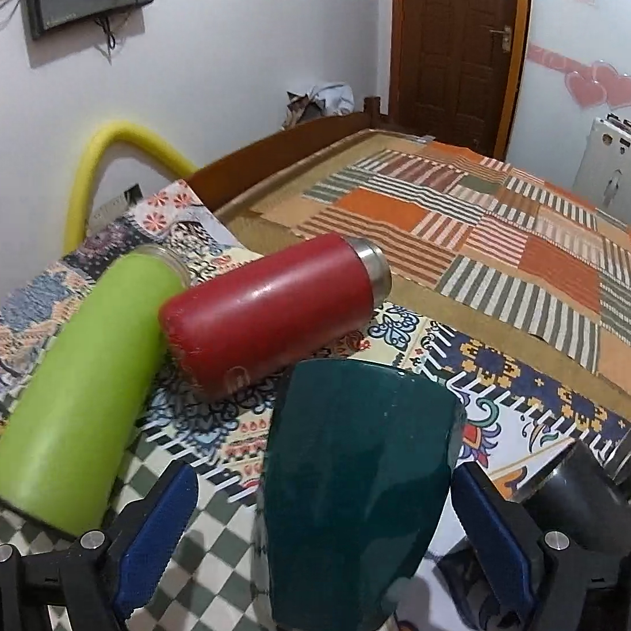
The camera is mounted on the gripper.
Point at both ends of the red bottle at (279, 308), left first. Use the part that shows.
(176, 364) and (385, 257)
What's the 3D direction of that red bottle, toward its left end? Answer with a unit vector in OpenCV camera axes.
(-0.83, 0.44, -0.36)
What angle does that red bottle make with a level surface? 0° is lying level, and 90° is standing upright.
3°.
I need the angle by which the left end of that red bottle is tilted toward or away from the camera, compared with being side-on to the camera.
18° toward.
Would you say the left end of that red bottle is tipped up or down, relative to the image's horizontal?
Down.
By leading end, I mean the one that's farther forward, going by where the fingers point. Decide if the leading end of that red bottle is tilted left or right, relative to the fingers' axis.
Right.
